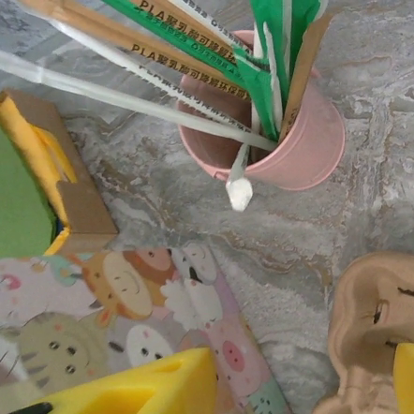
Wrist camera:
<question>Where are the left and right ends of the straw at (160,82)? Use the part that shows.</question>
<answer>(49,17) and (247,133)</answer>
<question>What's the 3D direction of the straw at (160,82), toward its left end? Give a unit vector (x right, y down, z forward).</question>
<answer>(-0.87, -0.37, -0.34)</answer>
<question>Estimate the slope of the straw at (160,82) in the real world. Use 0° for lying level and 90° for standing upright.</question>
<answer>53°</answer>
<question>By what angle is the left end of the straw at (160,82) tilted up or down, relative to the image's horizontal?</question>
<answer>30° up</answer>
